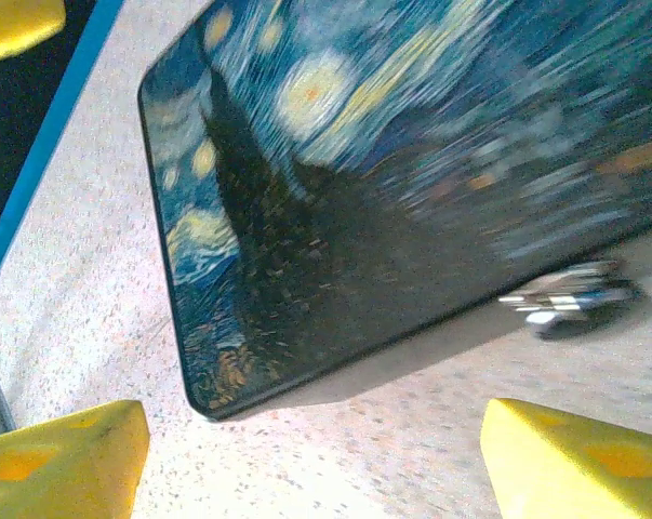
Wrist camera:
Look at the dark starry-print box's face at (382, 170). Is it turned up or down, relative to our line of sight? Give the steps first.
Normal (right, down, forward): (-0.53, -0.20, -0.82)
Result: Up
